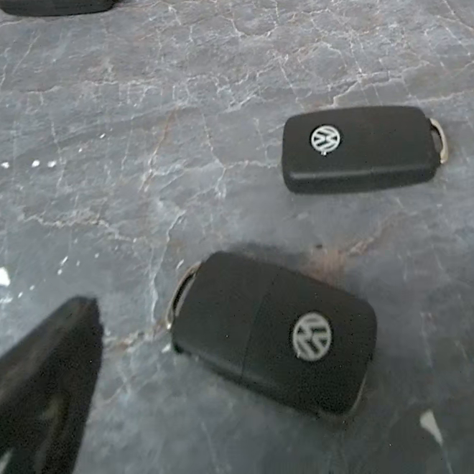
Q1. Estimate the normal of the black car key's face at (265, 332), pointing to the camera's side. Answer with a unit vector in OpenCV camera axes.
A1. x=-0.21, y=-0.44, z=-0.87

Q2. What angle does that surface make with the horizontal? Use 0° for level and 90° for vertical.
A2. 2 degrees

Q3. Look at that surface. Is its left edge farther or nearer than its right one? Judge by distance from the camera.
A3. farther

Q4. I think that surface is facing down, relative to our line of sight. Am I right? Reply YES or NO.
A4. NO

